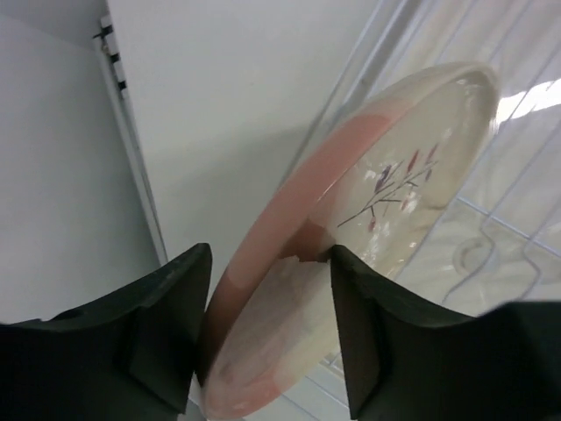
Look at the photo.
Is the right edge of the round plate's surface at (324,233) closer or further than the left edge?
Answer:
further
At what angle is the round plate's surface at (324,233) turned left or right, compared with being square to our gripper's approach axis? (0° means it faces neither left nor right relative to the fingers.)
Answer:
45° right
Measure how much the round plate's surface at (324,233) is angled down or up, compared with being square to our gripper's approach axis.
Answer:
1° up
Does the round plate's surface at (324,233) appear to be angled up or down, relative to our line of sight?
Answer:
down
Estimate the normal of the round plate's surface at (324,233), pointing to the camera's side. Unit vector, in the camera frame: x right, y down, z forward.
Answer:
(0.70, 0.53, -0.48)
